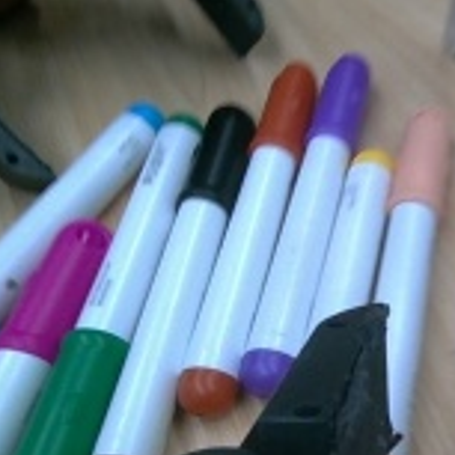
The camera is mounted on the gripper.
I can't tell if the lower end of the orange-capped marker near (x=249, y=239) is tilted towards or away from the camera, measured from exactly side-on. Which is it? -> towards
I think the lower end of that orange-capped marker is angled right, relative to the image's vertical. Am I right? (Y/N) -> N
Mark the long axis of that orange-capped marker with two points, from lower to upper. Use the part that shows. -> (x=197, y=415) and (x=302, y=64)
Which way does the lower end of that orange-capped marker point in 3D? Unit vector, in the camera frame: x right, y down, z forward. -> (-0.25, 0.79, -0.56)
